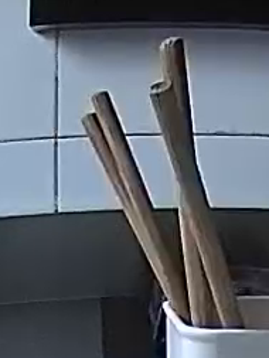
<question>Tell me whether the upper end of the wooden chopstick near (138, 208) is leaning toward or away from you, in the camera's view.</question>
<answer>away</answer>
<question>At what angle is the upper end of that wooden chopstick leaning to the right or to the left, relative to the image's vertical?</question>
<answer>23° left</answer>
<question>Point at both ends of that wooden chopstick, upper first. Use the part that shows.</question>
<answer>(89, 96) and (186, 321)</answer>
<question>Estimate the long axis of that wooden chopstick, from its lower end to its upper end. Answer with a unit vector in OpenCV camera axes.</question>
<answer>[-0.38, -0.90, 0.20]</answer>
